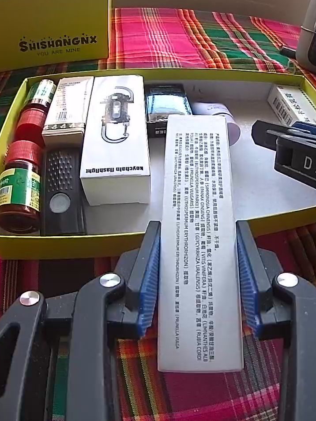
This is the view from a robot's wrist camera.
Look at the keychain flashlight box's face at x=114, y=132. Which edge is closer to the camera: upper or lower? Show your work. Normal (right, down, forward): x=0.04, y=-0.50, z=-0.87
Result: lower
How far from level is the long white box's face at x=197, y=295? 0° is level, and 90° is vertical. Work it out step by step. Normal (right, down, forward): x=-0.12, y=-0.37, z=-0.92
Up: x=0.04, y=-0.49, z=-0.87
Result: 12 degrees
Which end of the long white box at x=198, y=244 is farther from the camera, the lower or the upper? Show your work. Ends: lower x=201, y=372; upper x=195, y=114
Axis, upper to lower (right, down, forward): x=-0.05, y=0.92, z=-0.39
Result: upper
